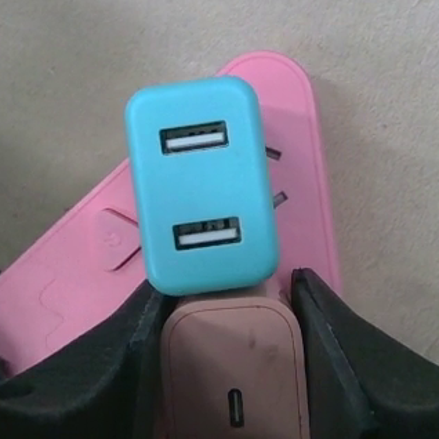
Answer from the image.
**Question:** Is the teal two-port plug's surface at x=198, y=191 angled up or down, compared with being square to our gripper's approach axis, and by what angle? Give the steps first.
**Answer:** Normal (right, down, forward): (-0.11, 0.10, -0.99)
Fingers: (0.03, -0.77, 0.63)
Result: up by 45 deg

